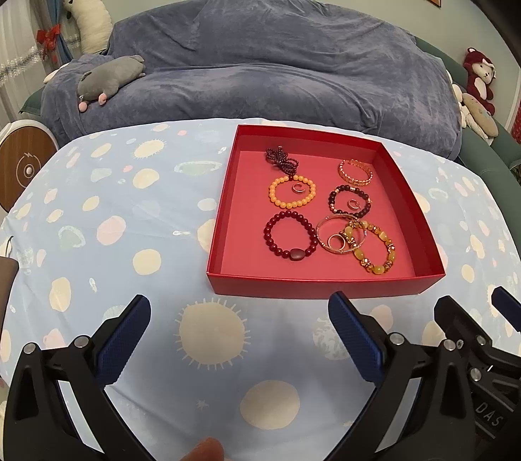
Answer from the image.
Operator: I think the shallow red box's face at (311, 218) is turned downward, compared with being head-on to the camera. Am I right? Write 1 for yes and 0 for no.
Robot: 0
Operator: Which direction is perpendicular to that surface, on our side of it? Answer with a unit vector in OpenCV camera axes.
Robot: [0.04, -0.58, -0.81]
